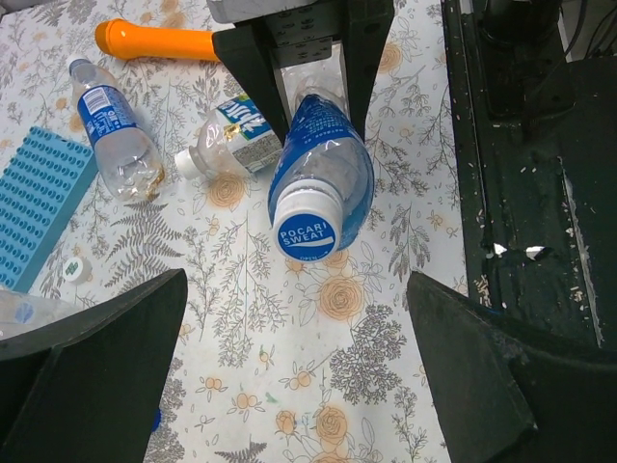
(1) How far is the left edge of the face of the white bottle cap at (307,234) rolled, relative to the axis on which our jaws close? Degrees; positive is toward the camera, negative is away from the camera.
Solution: -5
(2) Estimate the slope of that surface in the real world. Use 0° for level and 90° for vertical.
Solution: 53 degrees
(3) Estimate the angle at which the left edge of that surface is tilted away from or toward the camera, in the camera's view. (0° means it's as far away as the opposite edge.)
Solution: Away by 5 degrees
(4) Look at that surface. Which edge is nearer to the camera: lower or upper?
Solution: Upper
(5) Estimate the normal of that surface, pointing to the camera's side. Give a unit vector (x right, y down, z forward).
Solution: (-0.07, 0.56, -0.83)
